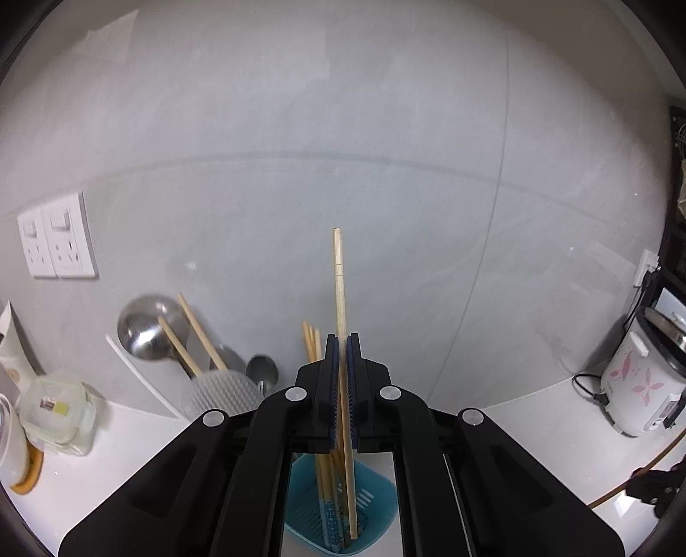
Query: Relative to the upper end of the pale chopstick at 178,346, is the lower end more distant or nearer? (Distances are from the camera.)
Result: More distant.
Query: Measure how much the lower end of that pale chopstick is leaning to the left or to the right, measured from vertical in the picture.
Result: 35° right.
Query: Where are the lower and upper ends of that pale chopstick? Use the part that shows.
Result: 200,375 and 159,316
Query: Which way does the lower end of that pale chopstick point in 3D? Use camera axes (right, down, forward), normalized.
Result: (0.44, 0.86, 0.27)
